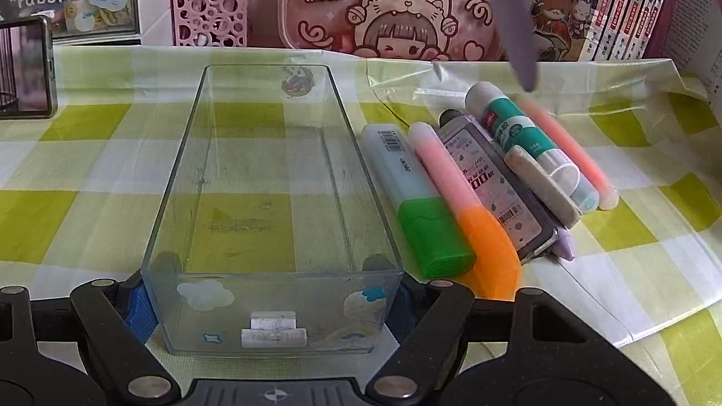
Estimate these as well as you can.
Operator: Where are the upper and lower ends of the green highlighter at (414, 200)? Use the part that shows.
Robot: (371, 122) and (454, 279)
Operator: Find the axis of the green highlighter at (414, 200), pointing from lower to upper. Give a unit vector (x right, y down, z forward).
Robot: (-0.24, -0.62, 0.75)
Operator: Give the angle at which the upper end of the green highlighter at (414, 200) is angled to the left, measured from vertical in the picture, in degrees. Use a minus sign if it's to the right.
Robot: 28
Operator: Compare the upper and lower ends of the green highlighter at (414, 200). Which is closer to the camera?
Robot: lower
